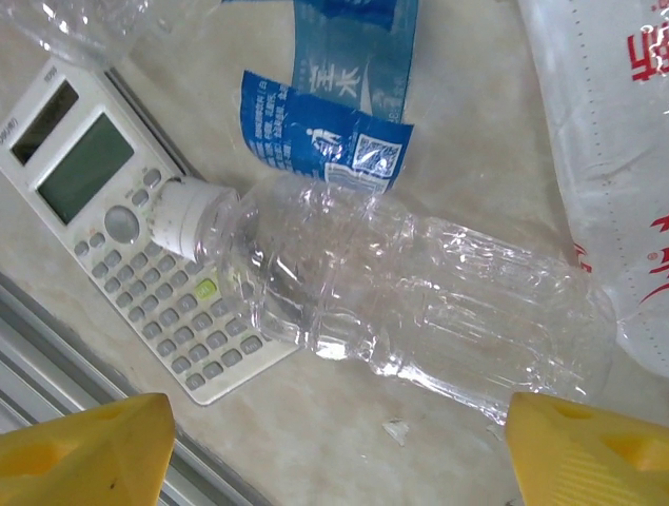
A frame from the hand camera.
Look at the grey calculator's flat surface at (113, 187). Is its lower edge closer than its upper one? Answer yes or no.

no

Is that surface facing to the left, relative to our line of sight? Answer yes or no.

yes

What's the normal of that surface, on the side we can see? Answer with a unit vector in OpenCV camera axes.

x=-0.23, y=0.27, z=-0.94

